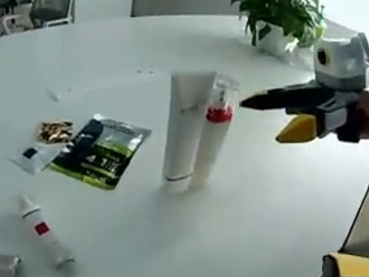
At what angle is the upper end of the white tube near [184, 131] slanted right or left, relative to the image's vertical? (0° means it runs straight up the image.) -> 10° right.
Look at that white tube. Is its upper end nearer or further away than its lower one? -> Nearer.
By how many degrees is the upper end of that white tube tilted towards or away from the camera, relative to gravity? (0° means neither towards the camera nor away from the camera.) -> 1° away from the camera.
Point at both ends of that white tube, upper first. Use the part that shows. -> [194, 68] and [173, 193]
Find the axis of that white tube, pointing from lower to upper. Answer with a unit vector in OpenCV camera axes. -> (0.14, -0.80, -0.58)
